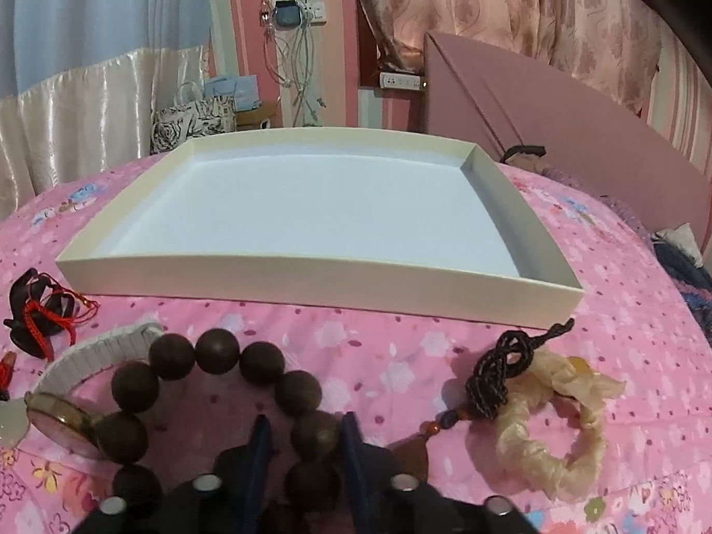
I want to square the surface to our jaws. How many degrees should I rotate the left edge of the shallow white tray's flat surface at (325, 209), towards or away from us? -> Turn it towards us by 4°
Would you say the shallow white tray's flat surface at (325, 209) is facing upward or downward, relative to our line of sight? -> Up
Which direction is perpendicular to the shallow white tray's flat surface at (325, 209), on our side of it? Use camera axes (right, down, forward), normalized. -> [0.06, -0.77, -0.63]
